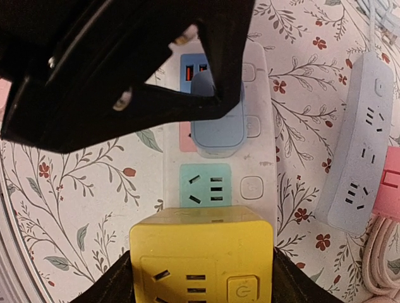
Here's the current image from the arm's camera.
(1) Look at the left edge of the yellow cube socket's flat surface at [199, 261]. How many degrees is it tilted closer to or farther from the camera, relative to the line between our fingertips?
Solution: 3° farther from the camera
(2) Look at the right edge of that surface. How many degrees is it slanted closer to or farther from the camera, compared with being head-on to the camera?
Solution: 4° closer to the camera
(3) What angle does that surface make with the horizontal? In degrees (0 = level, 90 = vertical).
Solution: 2°
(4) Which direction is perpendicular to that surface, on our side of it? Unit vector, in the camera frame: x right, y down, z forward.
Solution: (-0.06, -0.13, -0.99)
